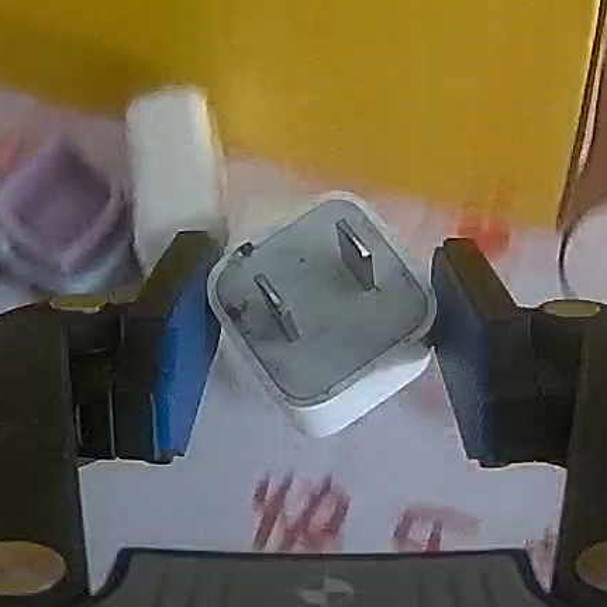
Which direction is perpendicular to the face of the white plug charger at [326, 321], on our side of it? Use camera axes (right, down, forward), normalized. [-0.12, -0.21, -0.97]
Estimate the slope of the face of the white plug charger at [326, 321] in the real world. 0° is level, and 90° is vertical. 16°
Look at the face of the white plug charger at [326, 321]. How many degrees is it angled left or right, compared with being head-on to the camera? left by 6°
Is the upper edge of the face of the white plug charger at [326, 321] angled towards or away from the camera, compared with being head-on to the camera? away
